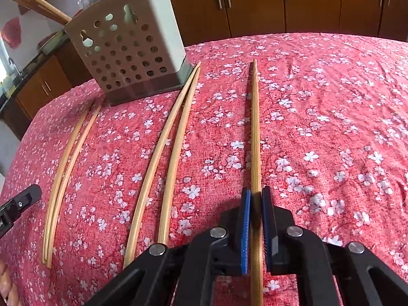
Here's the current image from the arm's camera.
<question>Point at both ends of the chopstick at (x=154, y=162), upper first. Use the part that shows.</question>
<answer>(x=199, y=61) and (x=127, y=269)</answer>
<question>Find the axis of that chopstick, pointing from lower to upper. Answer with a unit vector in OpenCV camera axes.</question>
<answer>(0.20, -0.82, 0.53)</answer>
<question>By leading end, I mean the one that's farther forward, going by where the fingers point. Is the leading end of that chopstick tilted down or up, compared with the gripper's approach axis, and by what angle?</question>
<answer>up by 38 degrees</answer>
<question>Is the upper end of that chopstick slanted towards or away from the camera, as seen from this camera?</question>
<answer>away from the camera</answer>
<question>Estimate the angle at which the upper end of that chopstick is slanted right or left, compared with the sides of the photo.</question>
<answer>right by 19 degrees</answer>
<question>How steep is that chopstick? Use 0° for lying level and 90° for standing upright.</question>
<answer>1 degree</answer>
